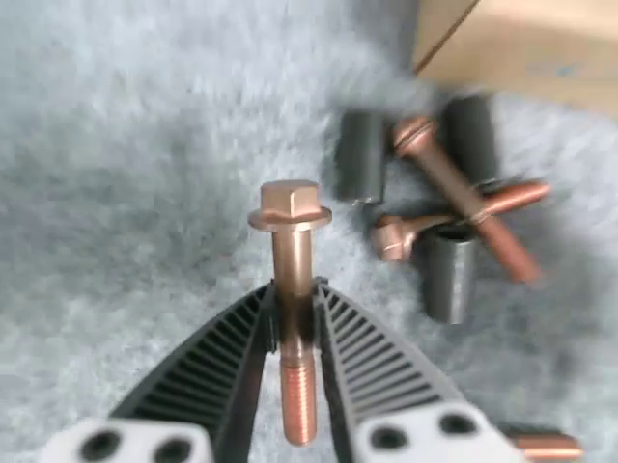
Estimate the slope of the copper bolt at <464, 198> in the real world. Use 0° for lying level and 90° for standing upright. 12 deg
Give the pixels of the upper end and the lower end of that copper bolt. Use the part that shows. <401, 123> and <533, 280>
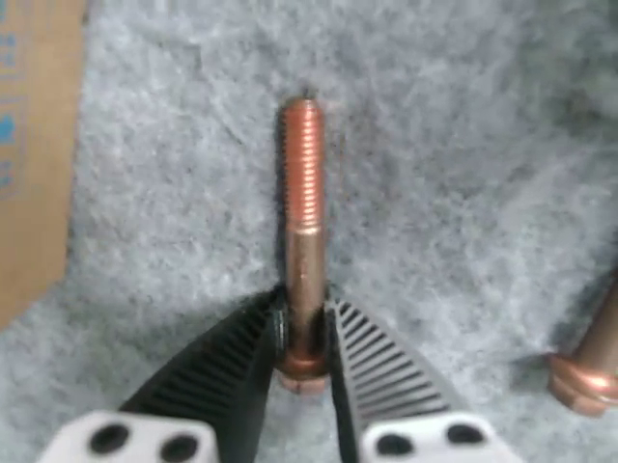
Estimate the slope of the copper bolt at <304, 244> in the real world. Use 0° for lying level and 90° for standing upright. 3 deg
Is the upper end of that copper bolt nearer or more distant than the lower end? nearer
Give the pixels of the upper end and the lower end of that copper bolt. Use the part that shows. <303, 98> and <306, 392>
